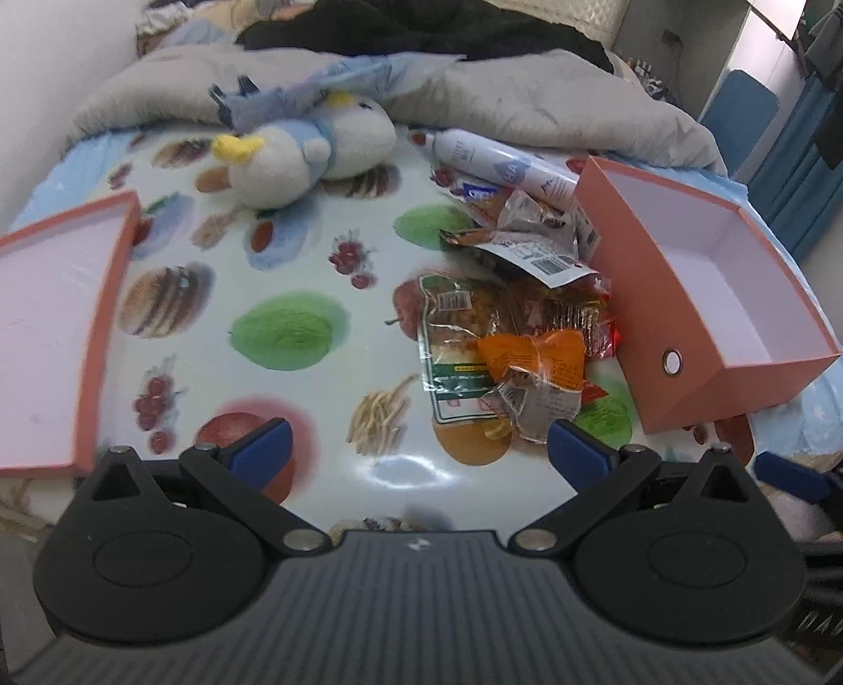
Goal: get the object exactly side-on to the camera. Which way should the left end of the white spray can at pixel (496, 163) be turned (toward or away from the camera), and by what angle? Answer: turn it toward the camera by 7 deg
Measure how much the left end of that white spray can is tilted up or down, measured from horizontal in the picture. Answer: up by 20 deg
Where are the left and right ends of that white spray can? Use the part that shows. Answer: (416, 138) and (574, 194)
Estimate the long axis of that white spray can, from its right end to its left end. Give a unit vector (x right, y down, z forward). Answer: (-0.91, -0.39, 0.14)
